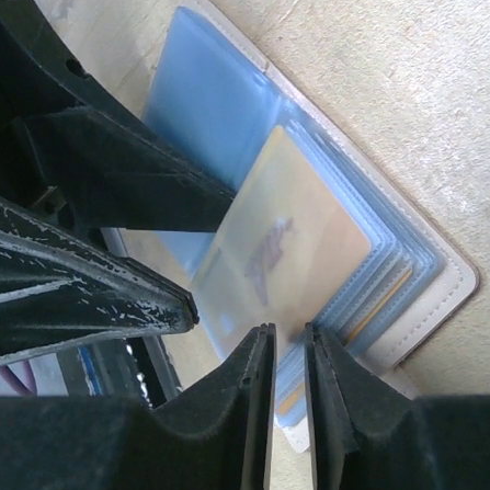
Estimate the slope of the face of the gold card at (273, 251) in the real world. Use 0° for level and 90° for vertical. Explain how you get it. Normal (right, down, forward): x=-0.73, y=0.14, z=-0.67
Up: x=-0.77, y=0.13, z=-0.63
Result: 3°
